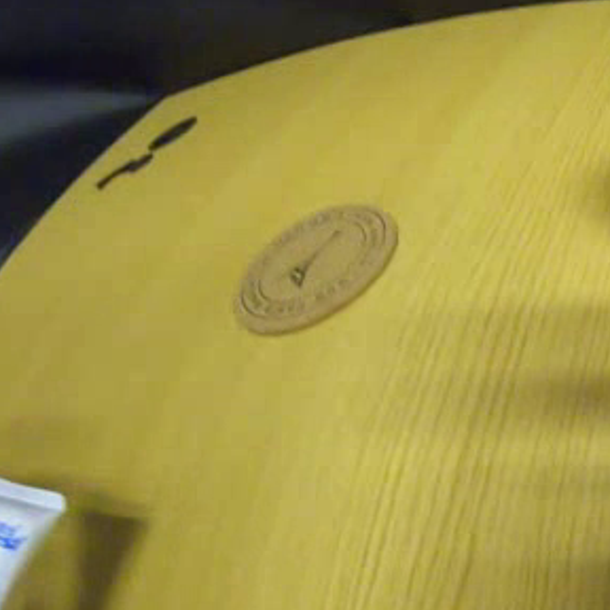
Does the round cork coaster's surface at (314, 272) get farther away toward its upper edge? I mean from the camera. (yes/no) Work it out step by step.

Normal (right, down, forward): [-0.48, -0.67, -0.57]
Result: yes

